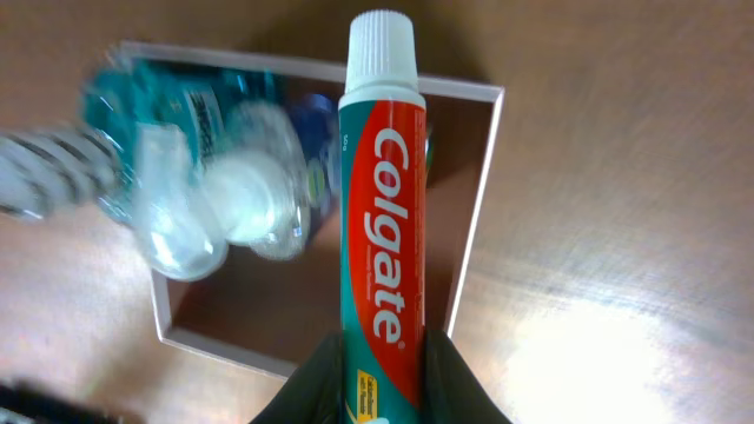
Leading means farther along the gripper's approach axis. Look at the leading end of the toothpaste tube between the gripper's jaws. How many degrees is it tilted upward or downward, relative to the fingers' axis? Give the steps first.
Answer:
Ends: upper <380, 11>; lower <385, 423>
Axis, lower to upper (right, down, forward): (-0.01, -1.00, 0.08)
Fingers: (0.00, -0.42, 0.91)
Result: 61 degrees up
